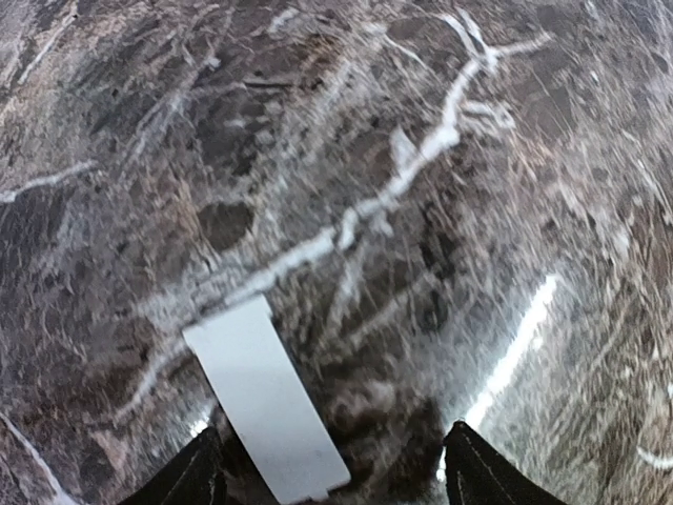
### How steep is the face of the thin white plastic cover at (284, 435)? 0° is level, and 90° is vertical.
3°

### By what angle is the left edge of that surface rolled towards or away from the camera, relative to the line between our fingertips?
5° towards

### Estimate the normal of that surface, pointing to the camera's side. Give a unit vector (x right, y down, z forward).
x=0.09, y=-0.09, z=-0.99

